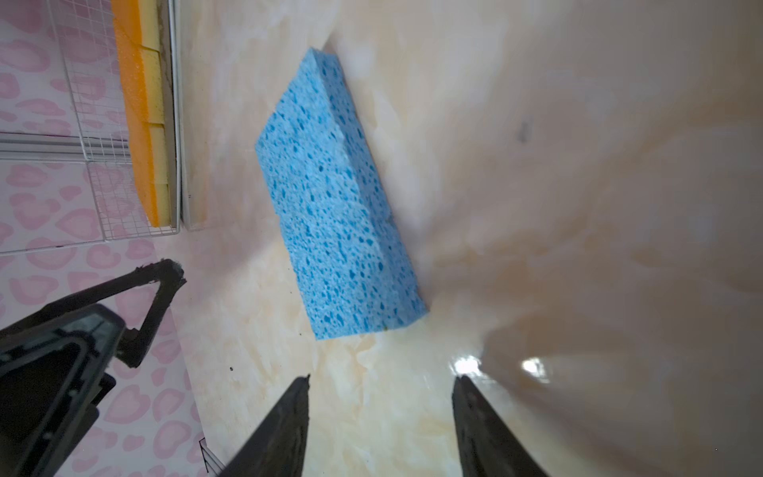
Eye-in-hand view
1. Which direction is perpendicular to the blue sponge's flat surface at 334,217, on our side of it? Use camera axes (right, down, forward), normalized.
x=-0.66, y=0.18, z=-0.73
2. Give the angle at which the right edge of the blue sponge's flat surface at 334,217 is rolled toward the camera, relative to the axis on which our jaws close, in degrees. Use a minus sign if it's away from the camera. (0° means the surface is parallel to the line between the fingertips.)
42
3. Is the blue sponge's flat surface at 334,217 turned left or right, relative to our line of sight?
Left.
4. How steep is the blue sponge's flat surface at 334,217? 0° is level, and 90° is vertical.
1°.
